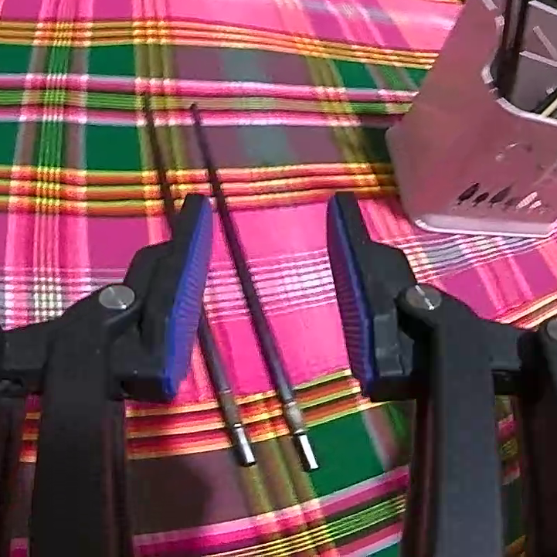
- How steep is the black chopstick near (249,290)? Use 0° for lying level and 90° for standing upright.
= 0°
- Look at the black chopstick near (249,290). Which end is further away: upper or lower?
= upper
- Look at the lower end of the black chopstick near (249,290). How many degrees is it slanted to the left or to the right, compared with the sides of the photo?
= 19° right
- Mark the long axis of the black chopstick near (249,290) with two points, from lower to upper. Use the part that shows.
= (314,470) and (192,103)
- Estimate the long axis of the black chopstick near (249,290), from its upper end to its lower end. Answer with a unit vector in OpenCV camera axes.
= (0.32, 0.89, -0.33)
